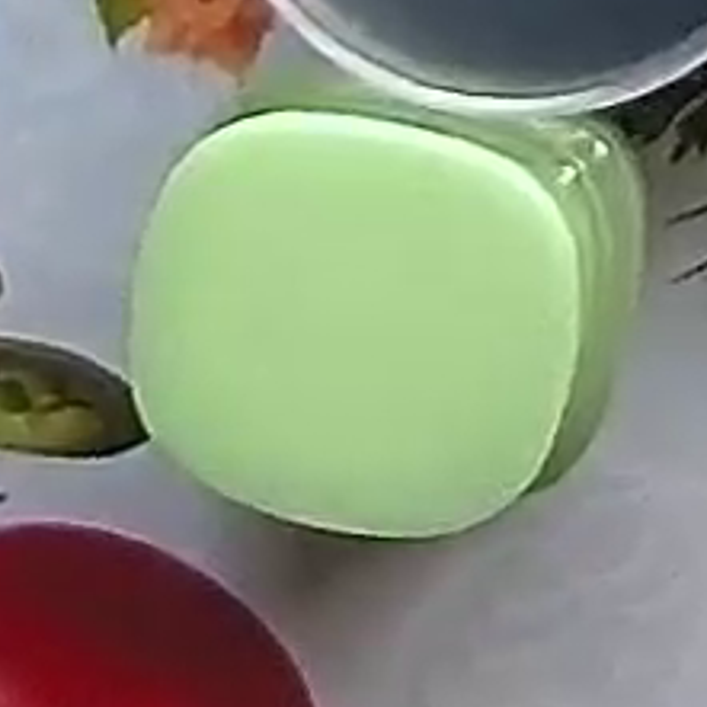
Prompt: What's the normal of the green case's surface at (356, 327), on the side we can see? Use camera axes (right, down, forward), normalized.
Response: (-0.23, 0.23, -0.95)

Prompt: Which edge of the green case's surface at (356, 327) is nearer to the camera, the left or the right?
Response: The right edge.

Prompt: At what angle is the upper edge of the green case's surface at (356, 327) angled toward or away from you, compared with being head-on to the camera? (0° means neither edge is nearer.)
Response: Toward me by 13°.

